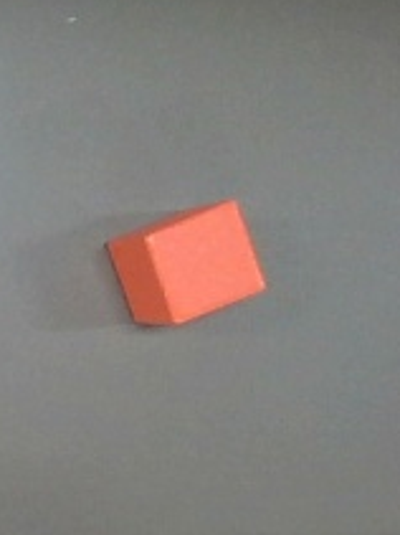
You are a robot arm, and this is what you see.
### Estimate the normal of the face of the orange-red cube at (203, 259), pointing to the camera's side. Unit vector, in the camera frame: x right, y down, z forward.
[0.43, 0.01, -0.90]

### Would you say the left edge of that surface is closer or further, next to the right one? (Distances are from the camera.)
Closer

